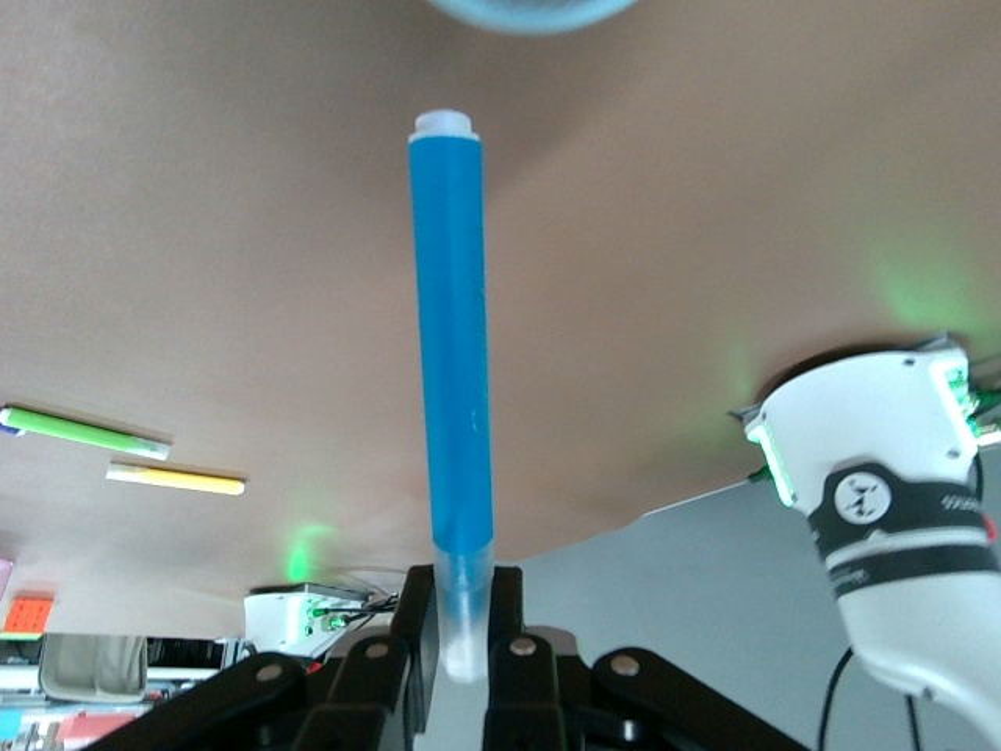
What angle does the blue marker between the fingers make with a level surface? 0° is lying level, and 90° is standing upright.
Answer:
45 deg
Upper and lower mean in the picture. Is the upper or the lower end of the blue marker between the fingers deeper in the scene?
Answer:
Lower
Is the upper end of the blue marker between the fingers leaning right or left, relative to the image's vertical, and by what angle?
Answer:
3 deg left
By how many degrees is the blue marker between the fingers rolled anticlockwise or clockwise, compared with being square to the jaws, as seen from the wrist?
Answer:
1 deg anticlockwise
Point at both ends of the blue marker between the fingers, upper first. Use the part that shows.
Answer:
(443, 111) and (468, 681)
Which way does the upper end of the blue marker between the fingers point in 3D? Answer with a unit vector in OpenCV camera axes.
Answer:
[-0.02, -0.97, -0.24]
